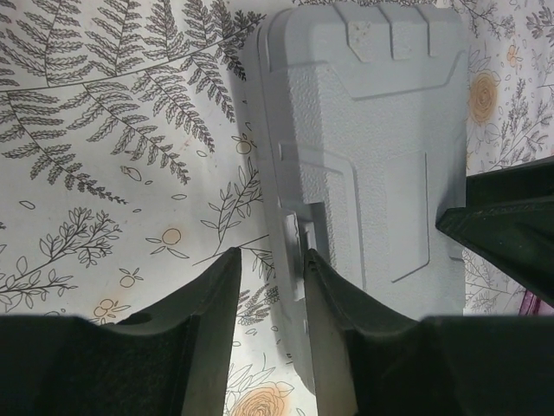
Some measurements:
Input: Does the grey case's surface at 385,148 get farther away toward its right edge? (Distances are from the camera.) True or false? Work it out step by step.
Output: Normal (right, down, forward): (0.51, 0.16, -0.85)
Result: true
